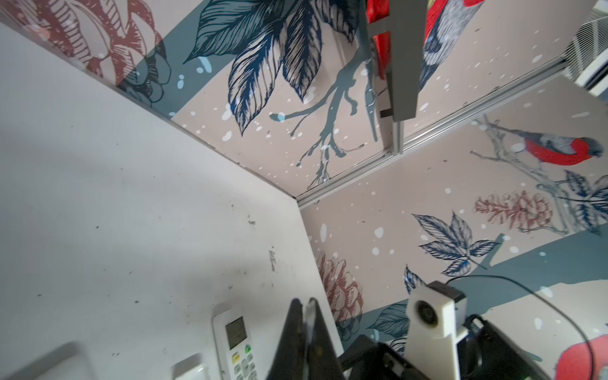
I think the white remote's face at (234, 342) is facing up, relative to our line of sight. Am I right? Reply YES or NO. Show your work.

Normal (right, down, forward): [0.86, -0.44, -0.25]
Result: YES

